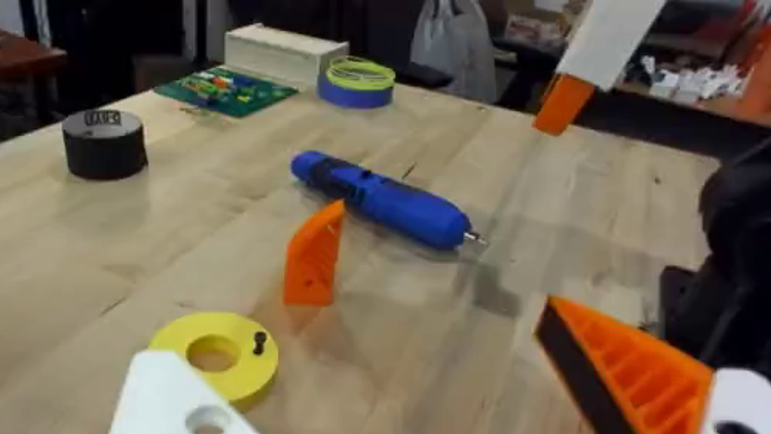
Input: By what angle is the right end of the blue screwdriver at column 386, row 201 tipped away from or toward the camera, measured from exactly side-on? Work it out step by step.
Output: Ends: right column 484, row 242; left column 292, row 161
Axis, left to right (right, down, forward): [0.81, 0.37, -0.44]
Result: 28° toward
